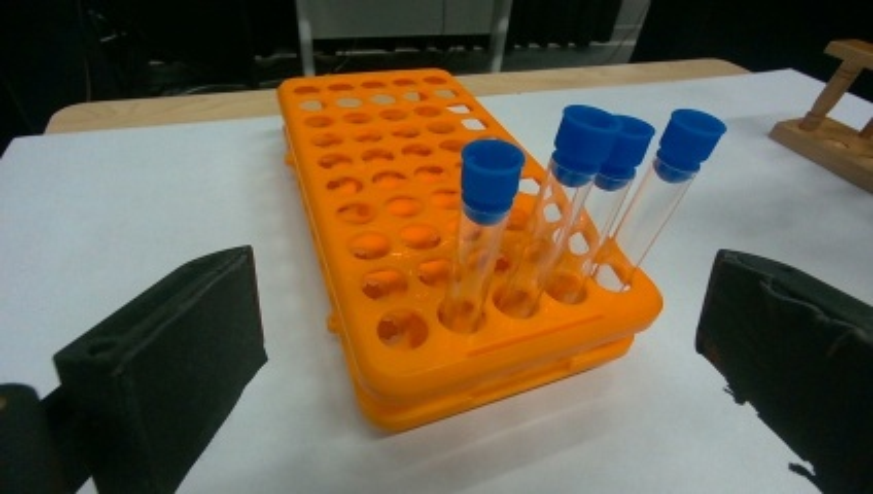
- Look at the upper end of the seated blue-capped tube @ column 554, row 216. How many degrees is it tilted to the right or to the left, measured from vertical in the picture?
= 23 degrees to the right
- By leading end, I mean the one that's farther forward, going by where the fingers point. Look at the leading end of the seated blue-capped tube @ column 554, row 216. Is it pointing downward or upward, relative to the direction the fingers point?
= downward
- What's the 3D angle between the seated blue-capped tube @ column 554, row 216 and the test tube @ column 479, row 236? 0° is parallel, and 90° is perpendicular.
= 2 degrees
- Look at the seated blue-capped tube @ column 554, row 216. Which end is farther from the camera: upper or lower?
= the lower end
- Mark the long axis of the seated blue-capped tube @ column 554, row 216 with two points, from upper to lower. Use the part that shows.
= column 598, row 109 and column 512, row 316
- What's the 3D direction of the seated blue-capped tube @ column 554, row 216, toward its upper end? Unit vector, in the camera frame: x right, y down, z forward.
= x=0.11, y=-0.67, z=-0.74
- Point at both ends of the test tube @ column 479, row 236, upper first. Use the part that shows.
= column 499, row 140 and column 458, row 331
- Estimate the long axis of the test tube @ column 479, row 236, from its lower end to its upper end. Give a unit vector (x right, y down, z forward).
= x=0.07, y=-0.65, z=-0.75
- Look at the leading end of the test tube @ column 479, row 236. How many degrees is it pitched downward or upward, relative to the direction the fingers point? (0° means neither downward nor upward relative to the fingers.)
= 58 degrees downward
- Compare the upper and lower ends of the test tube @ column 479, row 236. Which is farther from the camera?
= the lower end
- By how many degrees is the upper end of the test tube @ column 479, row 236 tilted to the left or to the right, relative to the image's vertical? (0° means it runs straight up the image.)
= 12 degrees to the right
